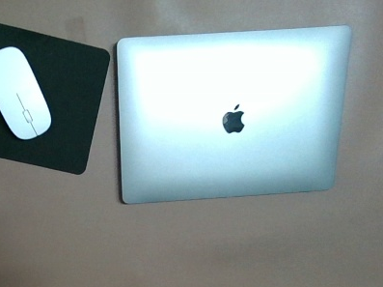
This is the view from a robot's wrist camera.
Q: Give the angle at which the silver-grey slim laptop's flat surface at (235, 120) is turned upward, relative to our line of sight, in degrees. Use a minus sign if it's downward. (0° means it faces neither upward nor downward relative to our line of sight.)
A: 0
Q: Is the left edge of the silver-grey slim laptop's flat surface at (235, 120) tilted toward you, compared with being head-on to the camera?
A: yes
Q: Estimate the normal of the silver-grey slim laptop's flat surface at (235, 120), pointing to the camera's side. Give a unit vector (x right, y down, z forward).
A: x=0.33, y=0.04, z=-0.94
